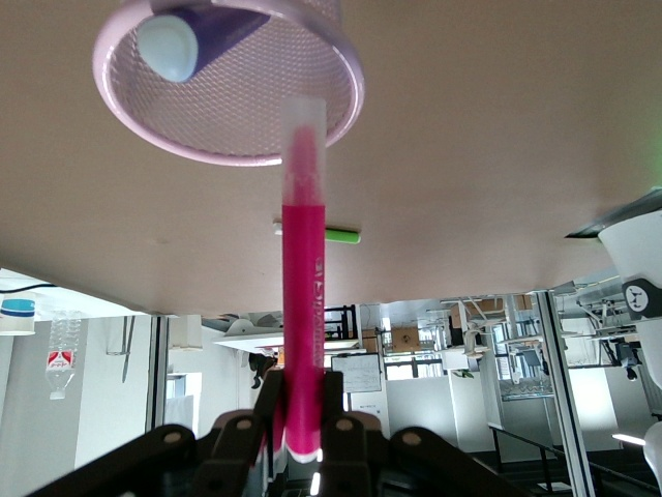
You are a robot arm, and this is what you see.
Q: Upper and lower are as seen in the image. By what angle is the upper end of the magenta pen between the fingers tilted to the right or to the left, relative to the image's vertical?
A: 0 degrees
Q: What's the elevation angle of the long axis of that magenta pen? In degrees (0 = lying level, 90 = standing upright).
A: 69 degrees
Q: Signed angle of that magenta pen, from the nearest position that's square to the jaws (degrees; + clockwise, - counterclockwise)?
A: 1
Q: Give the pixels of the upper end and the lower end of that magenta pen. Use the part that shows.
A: column 302, row 98 and column 304, row 462
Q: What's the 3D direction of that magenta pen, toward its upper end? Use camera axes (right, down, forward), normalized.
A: [0.00, -1.00, -0.06]
